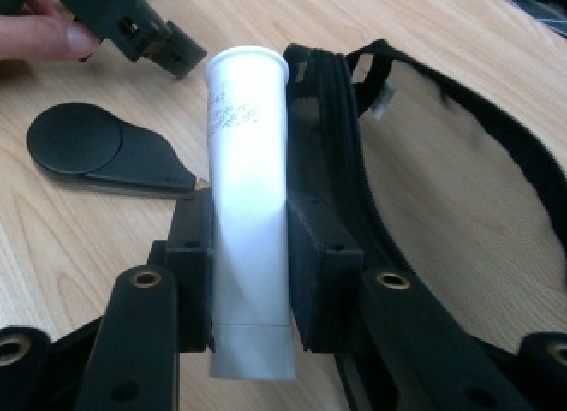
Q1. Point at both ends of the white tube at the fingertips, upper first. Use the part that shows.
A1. 252,46 and 248,379

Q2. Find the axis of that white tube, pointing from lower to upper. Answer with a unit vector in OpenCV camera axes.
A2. x=-0.01, y=-0.97, z=0.25

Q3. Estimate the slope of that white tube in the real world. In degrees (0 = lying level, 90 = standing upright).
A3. 15°.

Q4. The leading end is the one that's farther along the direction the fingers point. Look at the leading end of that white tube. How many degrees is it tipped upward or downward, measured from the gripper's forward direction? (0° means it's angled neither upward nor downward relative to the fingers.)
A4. Up by 58°.

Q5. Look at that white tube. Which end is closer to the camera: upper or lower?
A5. Lower.

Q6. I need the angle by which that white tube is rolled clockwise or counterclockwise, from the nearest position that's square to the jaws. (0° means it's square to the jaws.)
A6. CW by 2°.

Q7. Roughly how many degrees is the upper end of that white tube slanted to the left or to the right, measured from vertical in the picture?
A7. Right by 1°.

